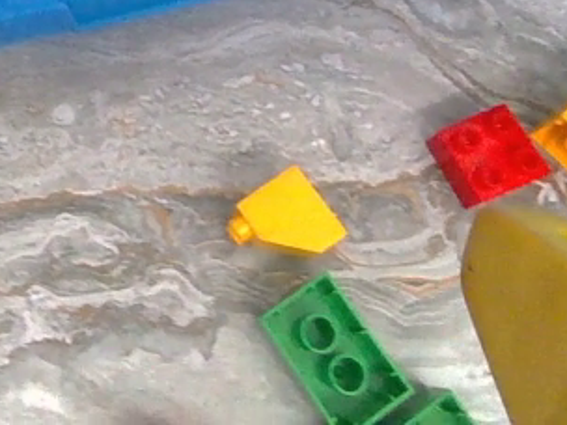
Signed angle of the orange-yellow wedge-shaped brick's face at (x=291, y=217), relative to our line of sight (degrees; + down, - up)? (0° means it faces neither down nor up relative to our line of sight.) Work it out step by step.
Normal (right, down, forward): (0.09, -0.12, -0.99)
Result: -7
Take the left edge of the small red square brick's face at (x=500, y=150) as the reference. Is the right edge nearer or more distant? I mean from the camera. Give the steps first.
Normal (right, down, forward): (0.11, -0.11, -0.99)
Result: more distant
